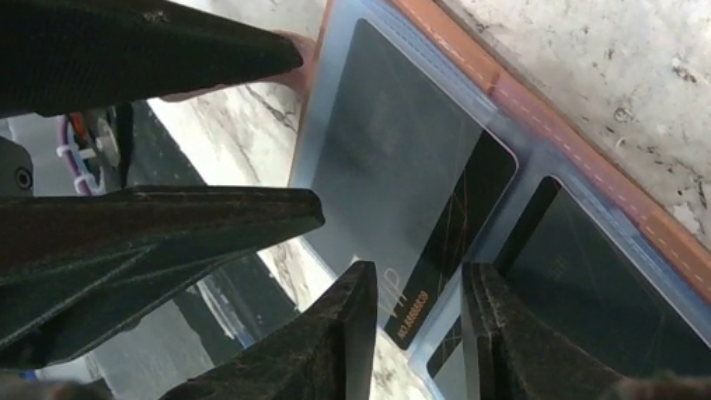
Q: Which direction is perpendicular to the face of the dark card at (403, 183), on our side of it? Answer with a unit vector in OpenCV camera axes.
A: x=-0.80, y=0.28, z=-0.54
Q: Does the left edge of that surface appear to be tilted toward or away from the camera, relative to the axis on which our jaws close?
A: away
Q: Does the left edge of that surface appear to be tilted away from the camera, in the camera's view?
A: yes
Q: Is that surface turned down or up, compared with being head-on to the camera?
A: down
